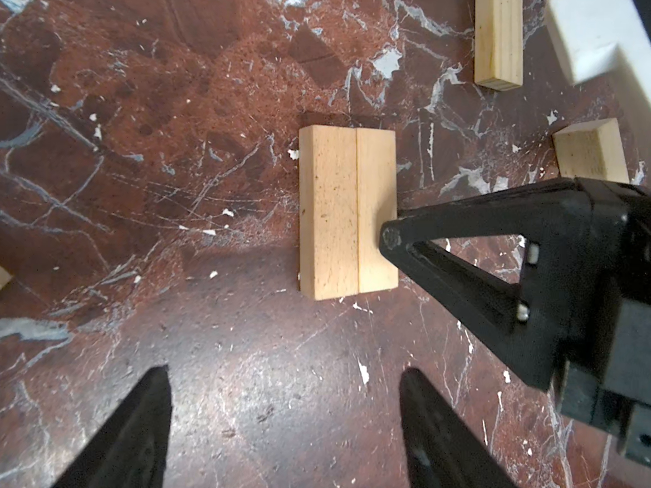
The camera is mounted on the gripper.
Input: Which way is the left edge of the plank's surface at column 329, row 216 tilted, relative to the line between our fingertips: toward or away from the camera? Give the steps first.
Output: Normal (right, down, forward): (0.53, 0.09, -0.85)
Line between the fingertips: (0.99, -0.01, 0.10)
Result: Toward the camera.
